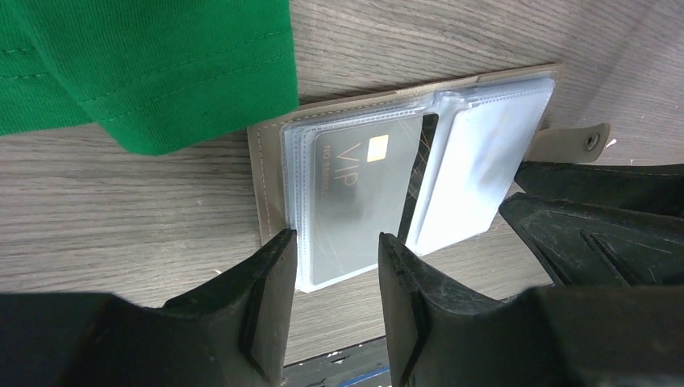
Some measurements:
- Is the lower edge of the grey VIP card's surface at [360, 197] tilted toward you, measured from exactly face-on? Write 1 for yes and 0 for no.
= 0
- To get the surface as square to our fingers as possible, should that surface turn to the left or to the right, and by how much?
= Turn it left by 28 degrees.
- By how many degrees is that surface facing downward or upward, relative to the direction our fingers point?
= Up by 11 degrees.
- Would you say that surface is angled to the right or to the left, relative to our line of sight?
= Right.
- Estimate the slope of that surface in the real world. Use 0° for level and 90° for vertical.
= 3 degrees.
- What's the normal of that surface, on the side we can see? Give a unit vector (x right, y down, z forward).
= (0.47, 0.56, -0.69)
